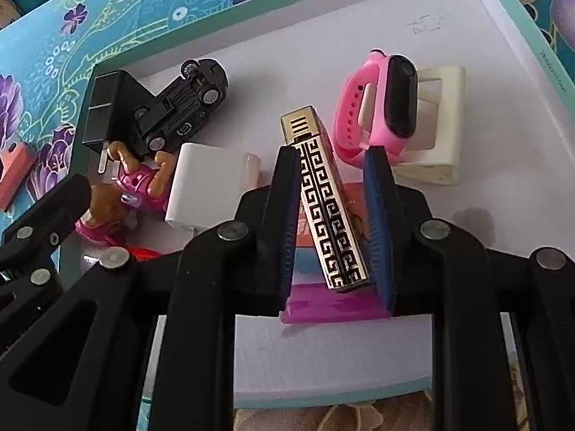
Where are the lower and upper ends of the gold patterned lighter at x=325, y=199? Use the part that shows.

x=348, y=291 and x=303, y=107

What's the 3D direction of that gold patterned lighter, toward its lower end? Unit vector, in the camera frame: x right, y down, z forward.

[0.17, 0.94, -0.30]

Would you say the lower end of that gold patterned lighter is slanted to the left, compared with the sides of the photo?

nope

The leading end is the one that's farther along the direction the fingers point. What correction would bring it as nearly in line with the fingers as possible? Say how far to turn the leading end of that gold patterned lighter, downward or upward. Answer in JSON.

{"turn": "down", "degrees": 35}

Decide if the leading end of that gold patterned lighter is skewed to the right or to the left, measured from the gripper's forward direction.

left

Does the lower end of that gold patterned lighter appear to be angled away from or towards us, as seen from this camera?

towards

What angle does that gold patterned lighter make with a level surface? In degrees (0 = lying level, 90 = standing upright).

0 degrees

